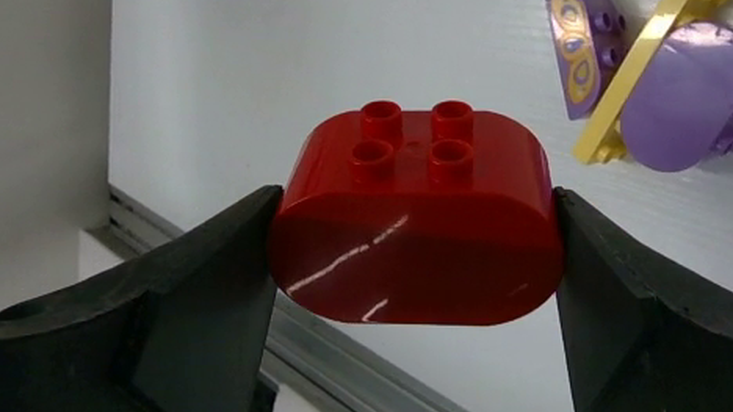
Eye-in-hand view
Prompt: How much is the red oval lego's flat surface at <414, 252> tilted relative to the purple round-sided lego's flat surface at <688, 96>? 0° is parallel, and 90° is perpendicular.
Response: 42°

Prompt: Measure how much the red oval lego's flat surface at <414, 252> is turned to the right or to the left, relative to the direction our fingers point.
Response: Left by 4°

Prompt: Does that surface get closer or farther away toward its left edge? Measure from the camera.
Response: Farther away

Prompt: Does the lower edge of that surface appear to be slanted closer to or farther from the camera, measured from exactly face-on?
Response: Farther

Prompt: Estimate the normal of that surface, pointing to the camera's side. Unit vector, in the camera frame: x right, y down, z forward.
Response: [-0.18, 0.60, -0.78]

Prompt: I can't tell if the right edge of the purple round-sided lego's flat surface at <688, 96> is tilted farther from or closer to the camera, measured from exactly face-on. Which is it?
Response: Closer

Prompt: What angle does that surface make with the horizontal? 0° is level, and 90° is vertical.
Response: 0°

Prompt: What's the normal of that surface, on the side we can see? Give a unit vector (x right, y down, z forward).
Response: [-0.73, 0.16, -0.66]

